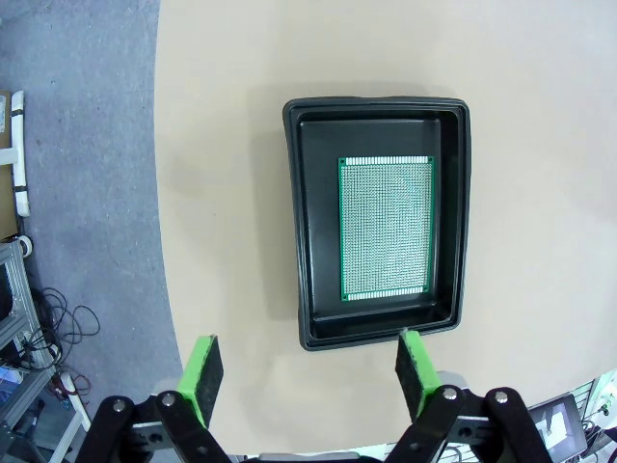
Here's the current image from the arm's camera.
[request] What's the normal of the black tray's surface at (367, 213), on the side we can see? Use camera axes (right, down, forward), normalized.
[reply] [0.10, 0.26, -0.96]
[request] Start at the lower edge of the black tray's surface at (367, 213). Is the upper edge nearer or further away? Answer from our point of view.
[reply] Nearer
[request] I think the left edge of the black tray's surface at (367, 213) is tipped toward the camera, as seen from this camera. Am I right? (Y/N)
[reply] Y
